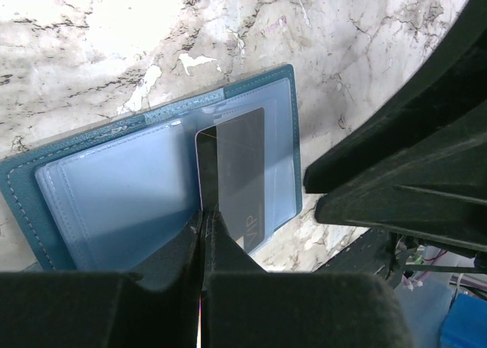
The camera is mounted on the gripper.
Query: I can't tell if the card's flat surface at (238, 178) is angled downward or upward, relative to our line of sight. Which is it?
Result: Down.
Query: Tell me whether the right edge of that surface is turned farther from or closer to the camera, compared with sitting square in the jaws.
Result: Farther.
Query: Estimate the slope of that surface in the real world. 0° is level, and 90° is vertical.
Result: 4 degrees.
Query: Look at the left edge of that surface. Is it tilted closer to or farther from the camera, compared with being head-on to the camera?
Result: Closer.
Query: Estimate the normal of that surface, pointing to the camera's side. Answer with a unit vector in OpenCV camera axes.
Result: x=0.74, y=0.18, z=-0.65
